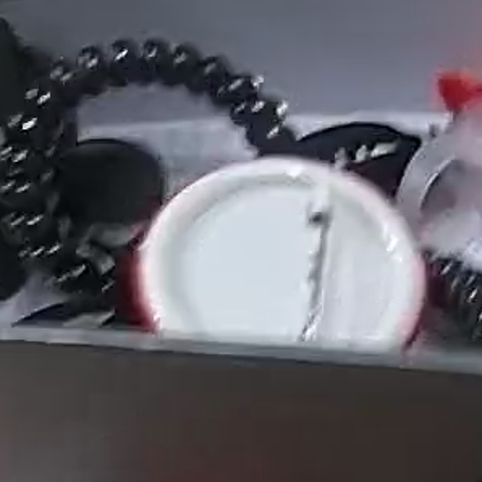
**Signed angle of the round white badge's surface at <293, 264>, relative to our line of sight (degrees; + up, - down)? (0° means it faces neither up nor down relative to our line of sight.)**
35

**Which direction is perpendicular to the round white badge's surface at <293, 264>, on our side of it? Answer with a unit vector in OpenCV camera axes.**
x=-0.02, y=-0.60, z=-0.80

